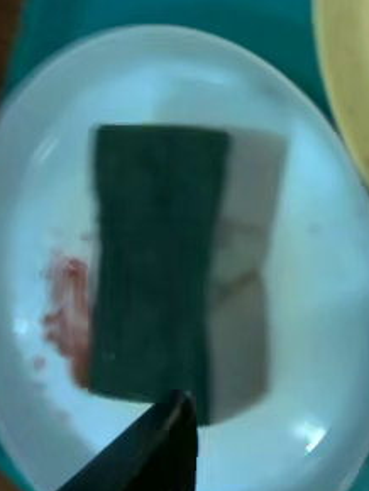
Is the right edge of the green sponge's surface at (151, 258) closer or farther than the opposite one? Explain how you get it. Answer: Normal (right, down, forward): x=-0.56, y=0.07, z=-0.82
Result: closer
